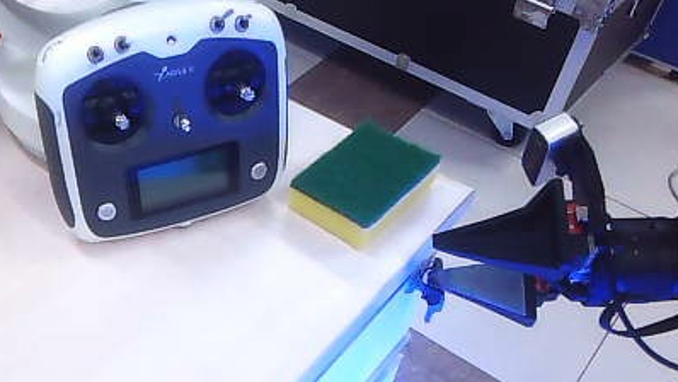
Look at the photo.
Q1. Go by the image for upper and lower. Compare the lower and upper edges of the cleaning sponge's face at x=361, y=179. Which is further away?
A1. The upper edge

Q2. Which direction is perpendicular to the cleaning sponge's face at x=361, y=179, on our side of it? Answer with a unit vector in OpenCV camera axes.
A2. x=0.15, y=-0.73, z=-0.67

